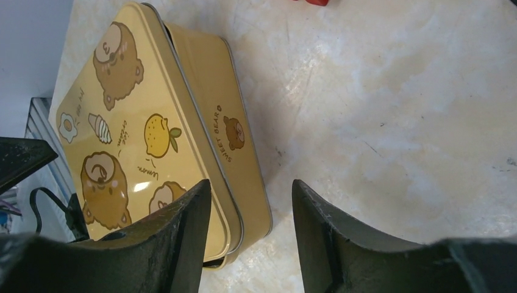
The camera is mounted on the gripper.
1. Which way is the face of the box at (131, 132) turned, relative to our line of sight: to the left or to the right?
To the left
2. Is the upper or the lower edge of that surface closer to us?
The upper edge
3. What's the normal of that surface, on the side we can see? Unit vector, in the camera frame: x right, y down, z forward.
x=-0.55, y=0.13, z=-0.82
